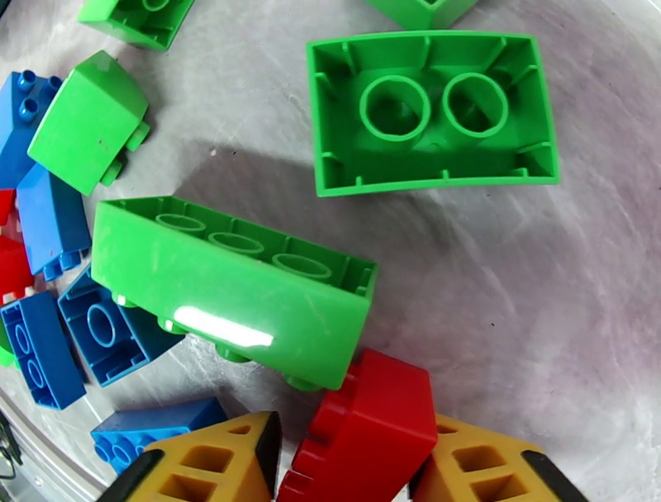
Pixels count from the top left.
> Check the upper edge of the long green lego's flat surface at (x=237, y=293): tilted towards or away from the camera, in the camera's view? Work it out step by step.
Normal (right, down, forward): x=-0.16, y=0.13, z=-0.98
Result: Towards the camera
